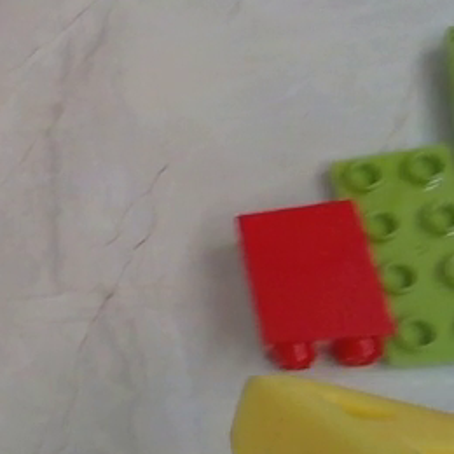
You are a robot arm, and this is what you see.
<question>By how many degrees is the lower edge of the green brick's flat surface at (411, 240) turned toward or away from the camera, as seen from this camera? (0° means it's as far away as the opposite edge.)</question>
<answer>17° toward</answer>
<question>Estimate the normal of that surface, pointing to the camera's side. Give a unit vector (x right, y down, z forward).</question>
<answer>(0.02, -0.29, -0.96)</answer>
